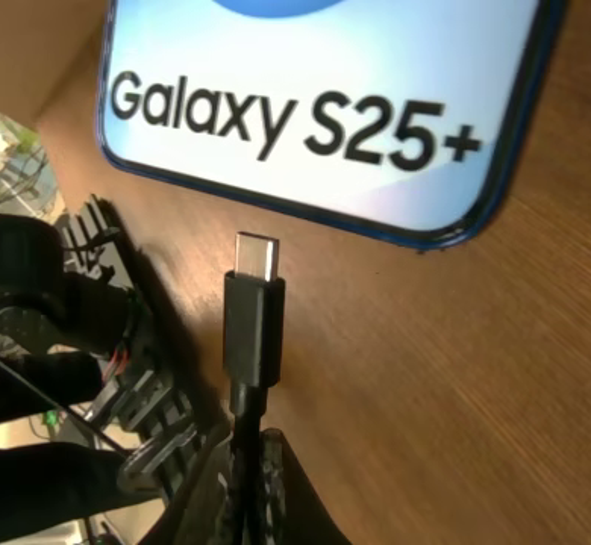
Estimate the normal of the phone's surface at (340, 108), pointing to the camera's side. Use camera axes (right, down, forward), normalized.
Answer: x=-0.46, y=0.04, z=-0.89
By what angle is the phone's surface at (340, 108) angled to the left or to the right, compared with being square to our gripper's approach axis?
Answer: 34 degrees left
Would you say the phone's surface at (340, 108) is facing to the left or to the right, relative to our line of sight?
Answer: left
